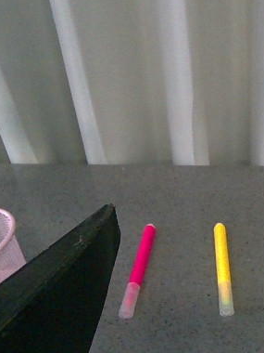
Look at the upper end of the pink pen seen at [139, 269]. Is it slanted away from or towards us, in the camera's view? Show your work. Ends: upper [152, 224]; lower [124, 318]
Axis, lower to upper (right, down, forward): (0.25, -0.62, 0.75)
Result: Away.
